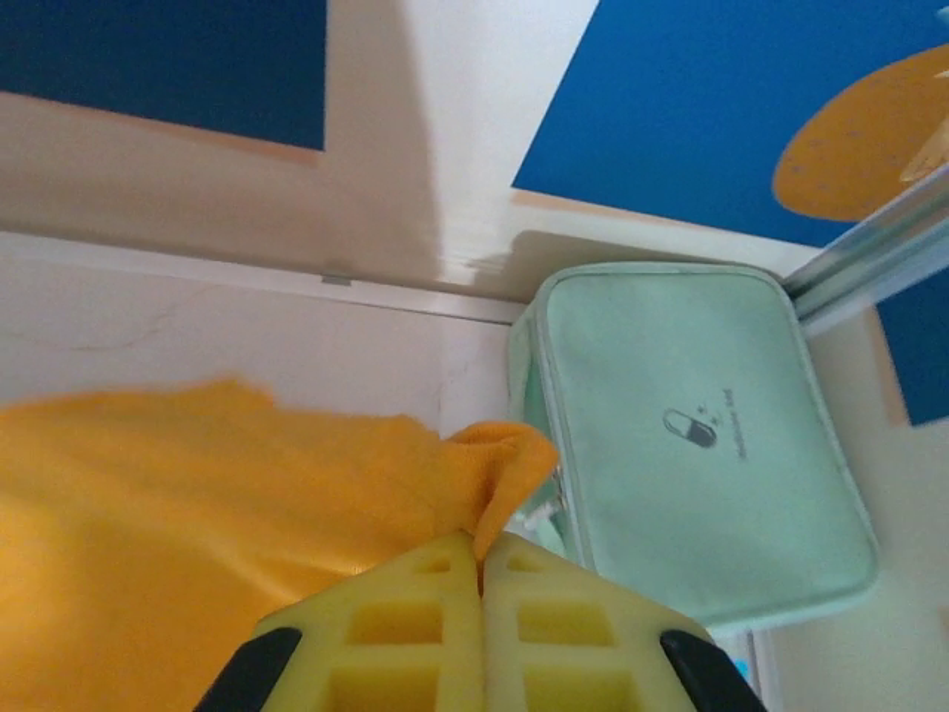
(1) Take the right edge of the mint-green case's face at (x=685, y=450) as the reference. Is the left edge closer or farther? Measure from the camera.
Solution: Closer.
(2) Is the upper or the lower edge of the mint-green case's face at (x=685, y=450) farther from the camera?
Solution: Upper.
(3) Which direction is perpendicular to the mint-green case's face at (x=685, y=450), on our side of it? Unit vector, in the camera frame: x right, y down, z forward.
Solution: x=0.23, y=-0.37, z=-0.90
